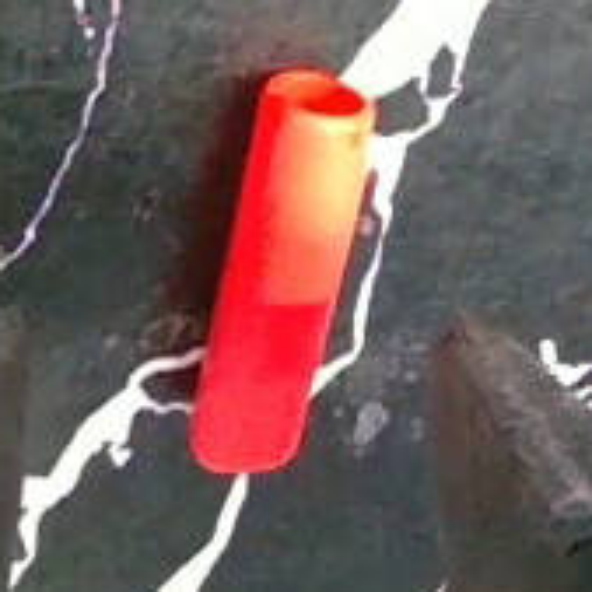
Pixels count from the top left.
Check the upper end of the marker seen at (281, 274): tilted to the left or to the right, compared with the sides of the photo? right
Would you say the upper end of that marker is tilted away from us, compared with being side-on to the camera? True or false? false
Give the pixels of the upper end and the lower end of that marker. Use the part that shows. (327, 74) and (235, 476)
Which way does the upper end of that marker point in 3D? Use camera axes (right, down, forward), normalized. x=0.20, y=-0.83, z=-0.52
